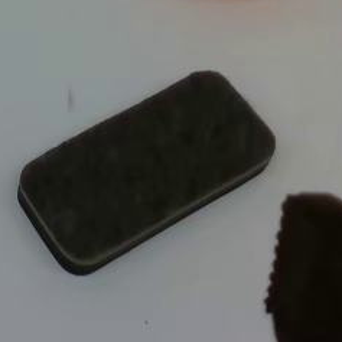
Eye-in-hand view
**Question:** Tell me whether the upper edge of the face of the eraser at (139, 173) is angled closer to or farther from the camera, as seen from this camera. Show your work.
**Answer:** Normal (right, down, forward): x=0.22, y=-0.41, z=-0.89
Result: Farther.

